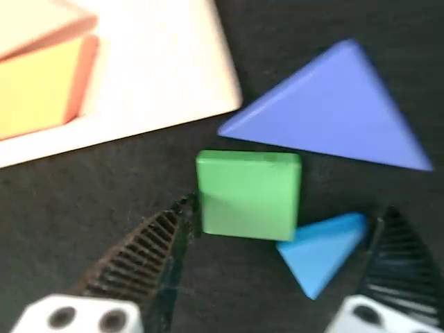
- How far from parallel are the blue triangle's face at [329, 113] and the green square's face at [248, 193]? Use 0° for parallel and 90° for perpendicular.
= 2°
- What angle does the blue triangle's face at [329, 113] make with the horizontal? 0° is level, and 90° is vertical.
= 1°
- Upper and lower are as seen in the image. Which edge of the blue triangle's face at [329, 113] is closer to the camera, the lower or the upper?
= upper
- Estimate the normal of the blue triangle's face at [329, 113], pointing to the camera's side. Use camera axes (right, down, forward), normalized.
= (-0.10, 0.50, -0.86)
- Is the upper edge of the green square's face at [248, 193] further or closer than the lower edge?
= closer
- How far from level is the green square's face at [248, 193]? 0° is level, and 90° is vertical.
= 2°
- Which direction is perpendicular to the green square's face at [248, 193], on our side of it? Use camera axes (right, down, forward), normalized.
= (-0.13, 0.50, -0.86)
